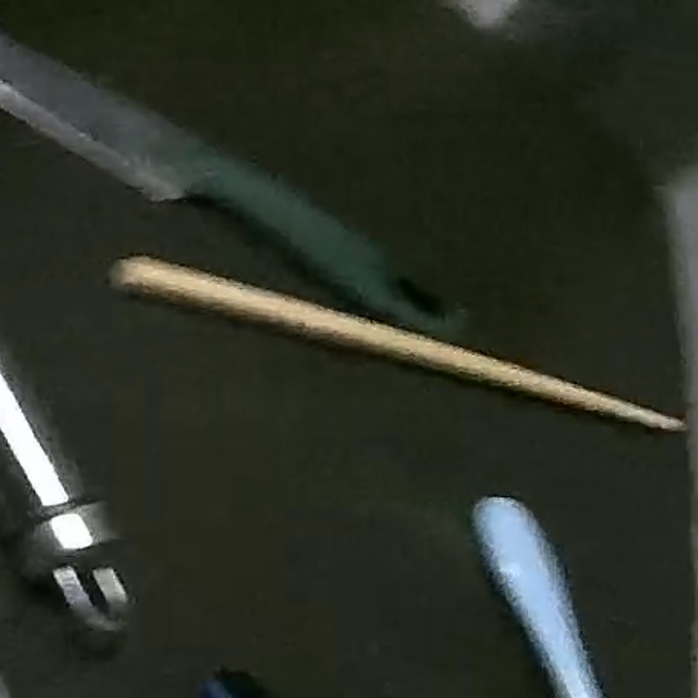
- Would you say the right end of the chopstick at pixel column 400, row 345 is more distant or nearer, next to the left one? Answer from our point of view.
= more distant
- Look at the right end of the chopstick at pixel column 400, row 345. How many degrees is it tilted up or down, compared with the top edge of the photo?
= down by 16 degrees
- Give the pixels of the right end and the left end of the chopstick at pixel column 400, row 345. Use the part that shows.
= column 683, row 430 and column 113, row 268
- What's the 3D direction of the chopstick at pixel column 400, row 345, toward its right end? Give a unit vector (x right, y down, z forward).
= [0.74, 0.19, 0.64]
